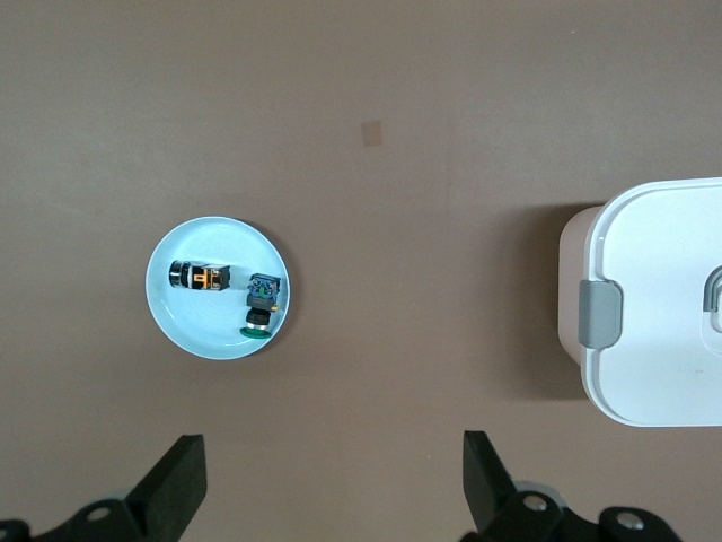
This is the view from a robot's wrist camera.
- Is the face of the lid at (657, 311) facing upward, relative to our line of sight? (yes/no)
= no
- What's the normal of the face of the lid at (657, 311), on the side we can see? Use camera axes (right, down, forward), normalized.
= x=-0.03, y=0.14, z=-0.99
